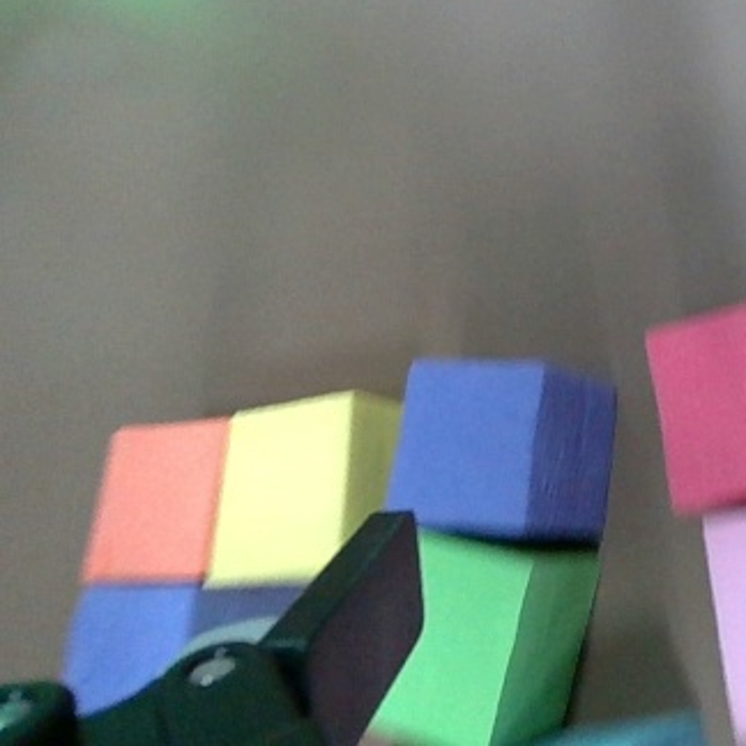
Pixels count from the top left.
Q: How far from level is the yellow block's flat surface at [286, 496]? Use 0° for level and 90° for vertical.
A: 6°
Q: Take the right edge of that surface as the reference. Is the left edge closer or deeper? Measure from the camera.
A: Deeper
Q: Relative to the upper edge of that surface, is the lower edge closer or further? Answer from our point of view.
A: Closer
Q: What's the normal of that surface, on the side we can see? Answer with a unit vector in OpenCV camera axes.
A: (-0.61, -0.29, -0.74)
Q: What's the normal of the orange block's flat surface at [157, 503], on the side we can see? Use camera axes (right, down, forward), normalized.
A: (-0.64, -0.24, -0.73)
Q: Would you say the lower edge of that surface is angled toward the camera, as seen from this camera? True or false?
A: True
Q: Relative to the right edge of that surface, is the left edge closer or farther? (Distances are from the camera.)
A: Farther
